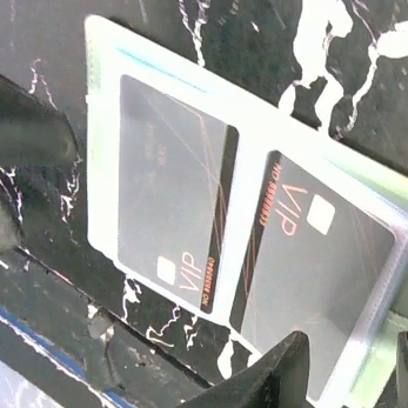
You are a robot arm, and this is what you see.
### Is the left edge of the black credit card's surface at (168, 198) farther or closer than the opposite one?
Farther

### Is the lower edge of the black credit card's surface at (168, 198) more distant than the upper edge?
Yes

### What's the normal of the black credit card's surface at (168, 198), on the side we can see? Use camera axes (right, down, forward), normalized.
(-0.67, 0.27, -0.69)

